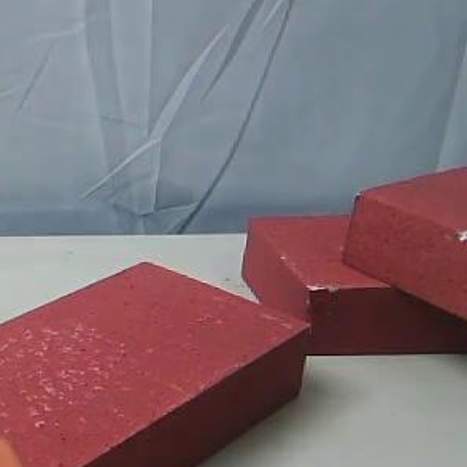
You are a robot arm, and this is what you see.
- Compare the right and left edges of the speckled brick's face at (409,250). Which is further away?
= the left edge
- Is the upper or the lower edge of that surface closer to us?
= the upper edge
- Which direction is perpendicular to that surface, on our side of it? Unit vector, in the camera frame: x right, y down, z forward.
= [-0.76, 0.19, -0.62]
